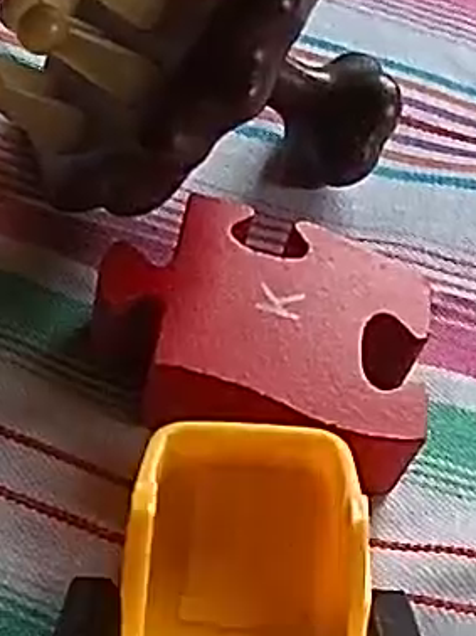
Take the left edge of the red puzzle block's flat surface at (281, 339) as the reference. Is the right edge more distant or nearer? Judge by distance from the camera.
more distant
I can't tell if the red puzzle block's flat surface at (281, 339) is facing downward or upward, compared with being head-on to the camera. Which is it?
up
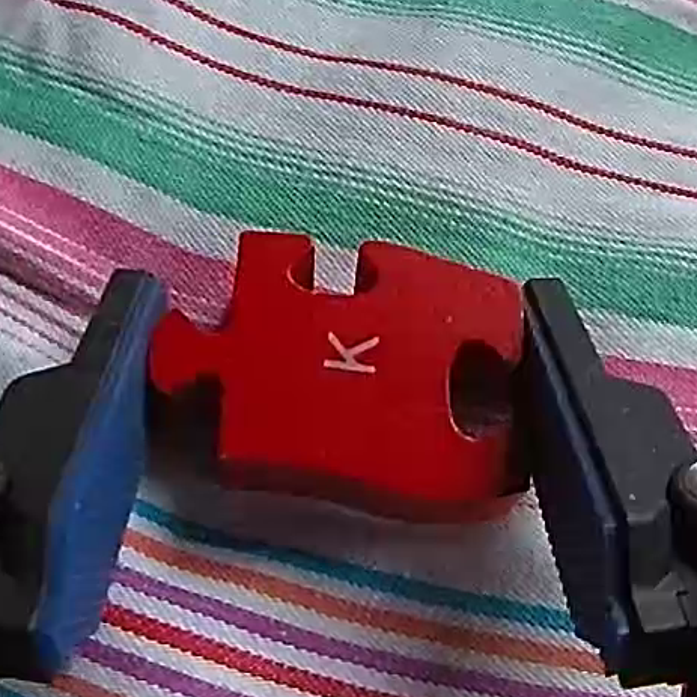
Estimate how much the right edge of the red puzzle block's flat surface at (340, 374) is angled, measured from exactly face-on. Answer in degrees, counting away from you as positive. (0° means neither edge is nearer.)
5
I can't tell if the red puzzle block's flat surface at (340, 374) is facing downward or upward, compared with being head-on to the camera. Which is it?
up
